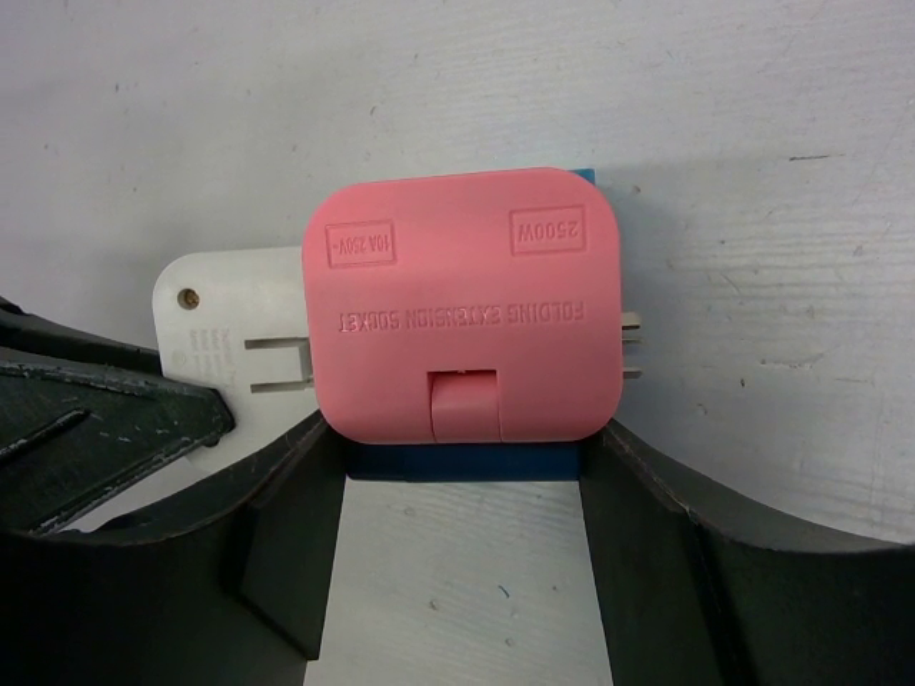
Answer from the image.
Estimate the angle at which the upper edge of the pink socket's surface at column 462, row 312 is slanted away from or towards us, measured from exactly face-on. 4 degrees towards us
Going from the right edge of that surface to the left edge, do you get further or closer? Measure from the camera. Further
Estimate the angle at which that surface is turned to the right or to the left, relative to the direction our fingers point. 10 degrees to the left
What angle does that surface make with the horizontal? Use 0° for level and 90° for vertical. 22 degrees
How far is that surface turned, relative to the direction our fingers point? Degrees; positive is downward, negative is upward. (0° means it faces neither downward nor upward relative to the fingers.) -42
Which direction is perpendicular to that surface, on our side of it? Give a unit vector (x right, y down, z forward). (-0.16, 0.12, -0.98)
